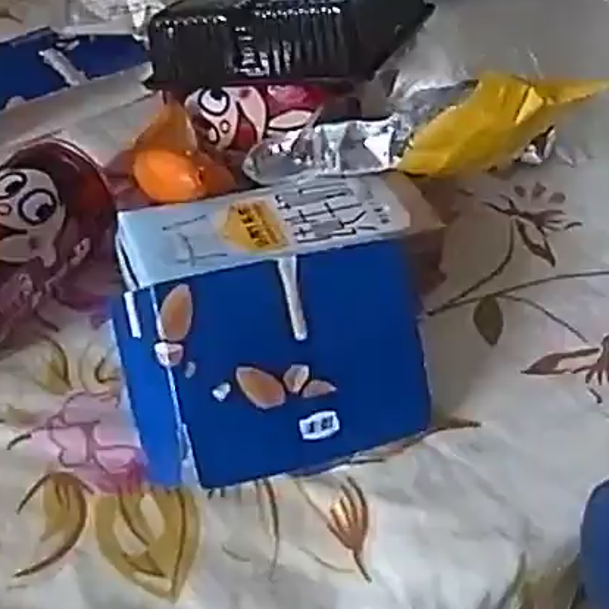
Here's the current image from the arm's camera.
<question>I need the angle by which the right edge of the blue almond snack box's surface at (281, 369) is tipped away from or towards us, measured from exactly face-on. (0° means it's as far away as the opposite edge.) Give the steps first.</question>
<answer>Normal (right, down, forward): x=0.33, y=-0.05, z=-0.94
Result: away from us by 18°</answer>
